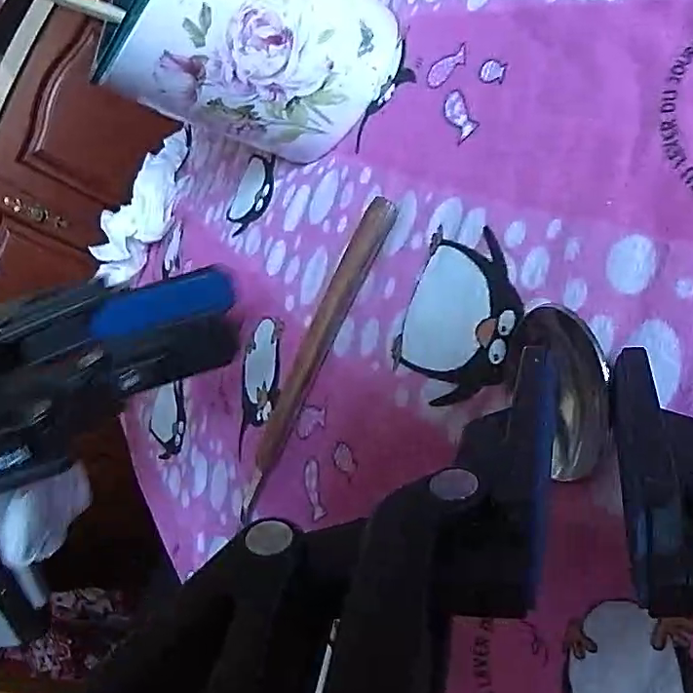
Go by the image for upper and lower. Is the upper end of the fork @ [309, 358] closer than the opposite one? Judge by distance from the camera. Yes.
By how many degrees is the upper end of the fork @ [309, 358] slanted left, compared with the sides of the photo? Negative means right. -24
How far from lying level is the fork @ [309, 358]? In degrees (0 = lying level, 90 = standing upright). 1 degree.
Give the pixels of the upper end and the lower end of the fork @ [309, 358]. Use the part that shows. [387, 200] and [242, 520]
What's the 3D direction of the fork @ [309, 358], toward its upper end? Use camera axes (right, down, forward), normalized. [0.43, -0.86, -0.28]
